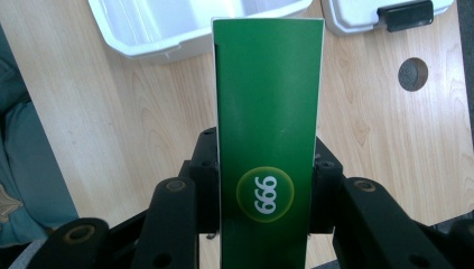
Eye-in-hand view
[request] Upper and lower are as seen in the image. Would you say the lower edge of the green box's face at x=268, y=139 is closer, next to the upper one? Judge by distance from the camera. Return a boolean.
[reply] False
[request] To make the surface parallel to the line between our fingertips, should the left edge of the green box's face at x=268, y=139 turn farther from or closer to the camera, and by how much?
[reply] Turn it closer to the camera by 1°
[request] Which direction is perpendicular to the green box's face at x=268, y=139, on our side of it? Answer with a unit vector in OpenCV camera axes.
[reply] (0.00, 0.24, -0.97)
